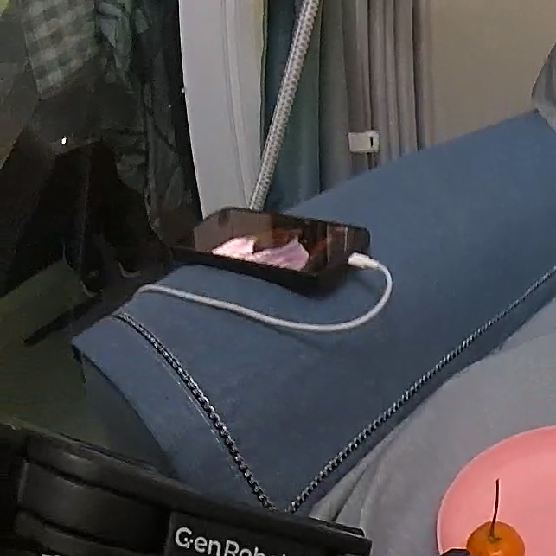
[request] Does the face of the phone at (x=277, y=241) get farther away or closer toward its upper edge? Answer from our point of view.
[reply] farther away
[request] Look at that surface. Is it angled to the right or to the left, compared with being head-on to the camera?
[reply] to the left
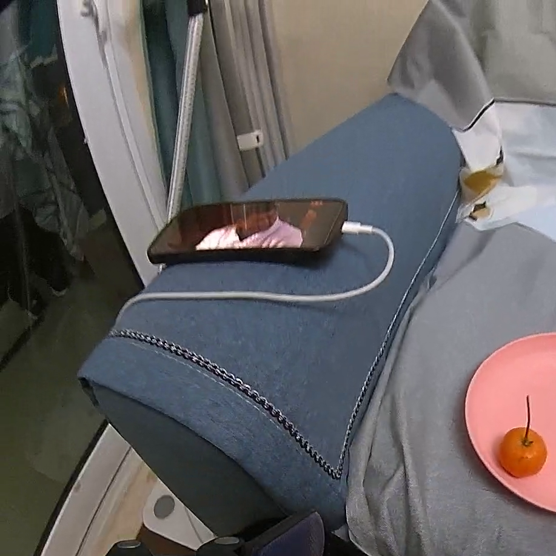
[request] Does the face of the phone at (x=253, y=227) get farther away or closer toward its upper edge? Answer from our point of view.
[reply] farther away
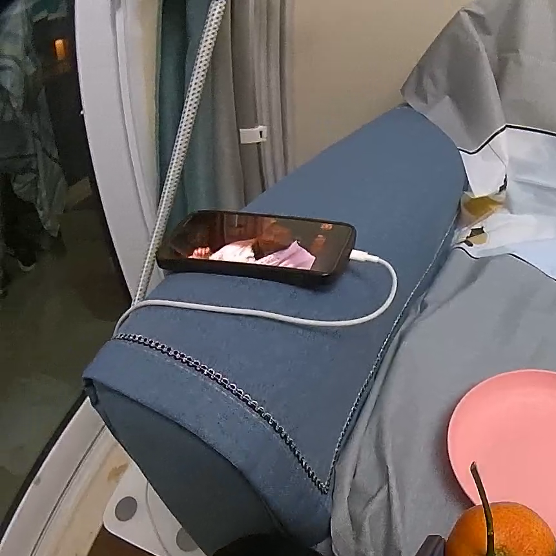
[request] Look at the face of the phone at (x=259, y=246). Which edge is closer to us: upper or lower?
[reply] the lower edge
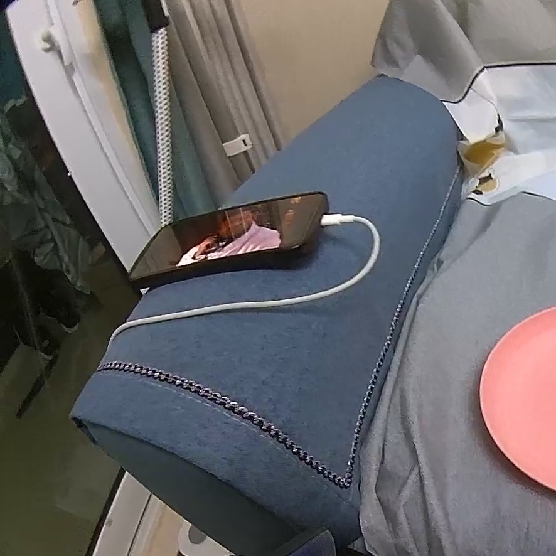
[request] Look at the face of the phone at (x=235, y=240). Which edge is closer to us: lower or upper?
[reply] the lower edge
